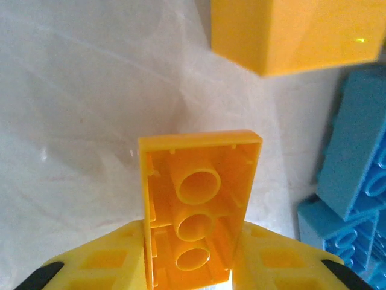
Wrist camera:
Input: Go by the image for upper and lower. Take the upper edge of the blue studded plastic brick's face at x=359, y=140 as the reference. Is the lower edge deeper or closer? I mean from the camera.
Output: Deeper.
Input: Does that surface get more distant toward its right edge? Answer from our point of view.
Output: No.
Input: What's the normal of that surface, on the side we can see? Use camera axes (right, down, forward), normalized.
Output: [-0.95, 0.19, -0.26]
